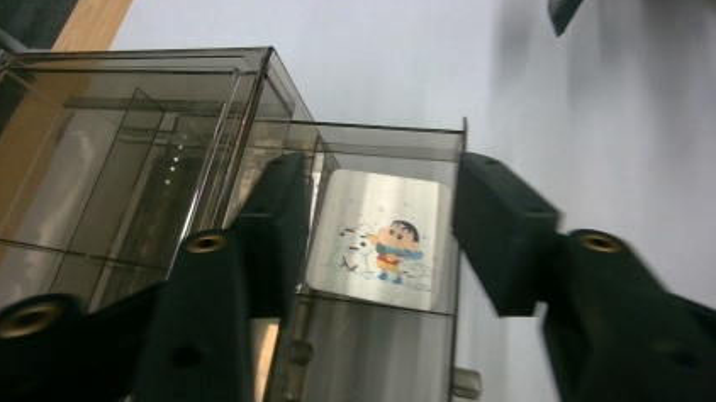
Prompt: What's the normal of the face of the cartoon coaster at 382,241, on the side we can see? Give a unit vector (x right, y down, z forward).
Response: [-0.12, -0.33, -0.94]

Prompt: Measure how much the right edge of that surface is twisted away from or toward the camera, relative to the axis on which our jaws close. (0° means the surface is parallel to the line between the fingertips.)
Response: Toward by 7°

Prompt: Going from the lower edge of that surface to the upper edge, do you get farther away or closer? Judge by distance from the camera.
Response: Farther away

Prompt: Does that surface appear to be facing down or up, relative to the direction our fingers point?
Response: Up

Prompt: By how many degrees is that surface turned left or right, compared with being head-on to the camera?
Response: Left by 3°

